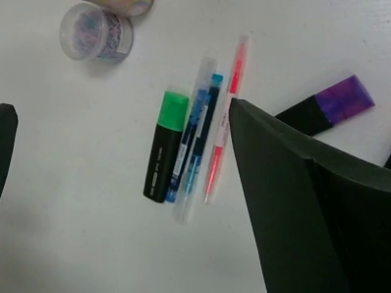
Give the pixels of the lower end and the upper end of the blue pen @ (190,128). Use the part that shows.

(169,202) and (210,58)

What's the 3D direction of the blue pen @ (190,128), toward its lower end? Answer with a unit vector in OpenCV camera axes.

[-0.28, 0.94, 0.18]

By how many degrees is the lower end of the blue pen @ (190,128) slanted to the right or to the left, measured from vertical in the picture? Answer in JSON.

{"direction": "left", "degrees": 16}

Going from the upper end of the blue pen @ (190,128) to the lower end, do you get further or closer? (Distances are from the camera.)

further

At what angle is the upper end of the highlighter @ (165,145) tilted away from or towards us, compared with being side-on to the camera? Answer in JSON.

{"direction": "towards", "degrees": 16}

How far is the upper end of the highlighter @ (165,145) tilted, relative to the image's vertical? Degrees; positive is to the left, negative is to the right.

-14

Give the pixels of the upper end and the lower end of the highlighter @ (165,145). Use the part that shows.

(178,93) and (152,200)

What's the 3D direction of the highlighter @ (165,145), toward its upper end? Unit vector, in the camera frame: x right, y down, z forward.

[0.25, -0.93, -0.26]

